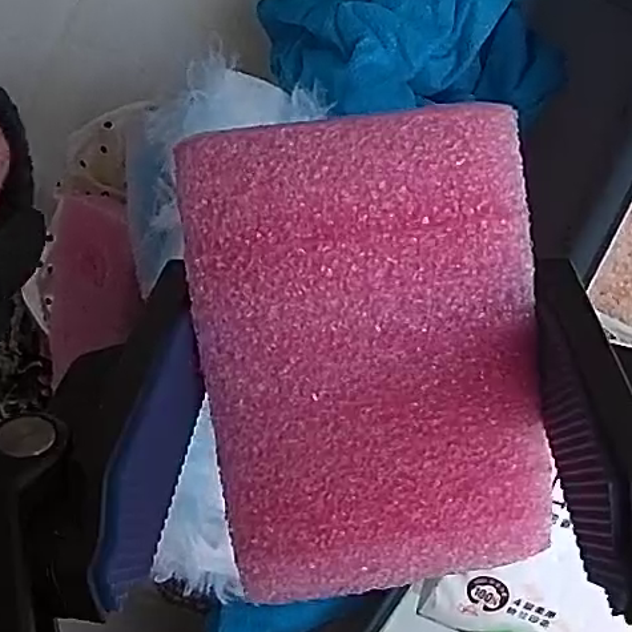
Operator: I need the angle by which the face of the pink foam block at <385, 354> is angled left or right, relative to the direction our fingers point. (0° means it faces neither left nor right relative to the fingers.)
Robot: 2° right.
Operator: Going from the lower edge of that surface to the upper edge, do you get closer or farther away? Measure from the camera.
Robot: Closer.
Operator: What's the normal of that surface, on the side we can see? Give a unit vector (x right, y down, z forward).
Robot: [-0.04, 0.20, -0.98]
